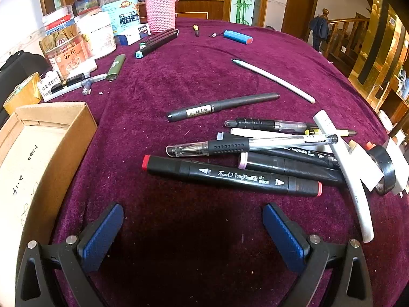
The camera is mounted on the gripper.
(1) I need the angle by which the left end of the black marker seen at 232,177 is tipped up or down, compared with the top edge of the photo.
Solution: up by 9 deg
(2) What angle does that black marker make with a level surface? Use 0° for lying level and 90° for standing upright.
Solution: 0 deg
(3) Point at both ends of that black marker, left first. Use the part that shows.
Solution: 142,162 and 322,189
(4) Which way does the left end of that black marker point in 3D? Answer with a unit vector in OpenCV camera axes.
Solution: (-0.99, -0.16, 0.05)
